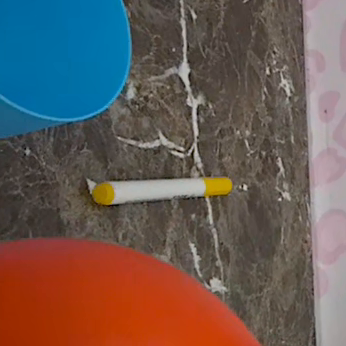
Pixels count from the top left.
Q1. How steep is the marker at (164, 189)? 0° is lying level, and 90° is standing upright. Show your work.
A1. Ends: left (91, 194); right (232, 185)
Axis, right to left (right, down, forward): x=-0.66, y=0.02, z=-0.75
Up: x=0.74, y=-0.17, z=-0.65
Result: 1 degree

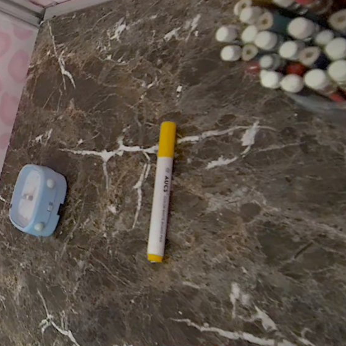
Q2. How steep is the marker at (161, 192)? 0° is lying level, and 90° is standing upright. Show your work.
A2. Ends: lower (154, 262); upper (169, 121)
Axis, upper to lower (right, down, forward): x=-0.10, y=0.97, z=-0.20
Up: x=-0.62, y=-0.21, z=-0.76
Result: 0 degrees

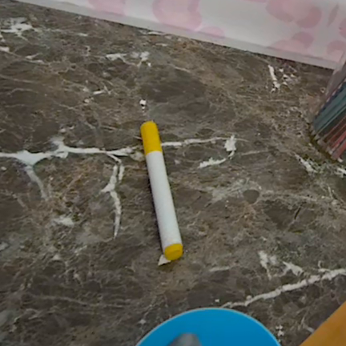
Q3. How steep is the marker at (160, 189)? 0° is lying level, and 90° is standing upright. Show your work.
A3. Ends: upper (147, 121); lower (174, 260)
Axis, lower to upper (right, down, forward): x=-0.20, y=-0.78, z=0.59
Up: x=0.19, y=-0.62, z=-0.76
Result: 0 degrees

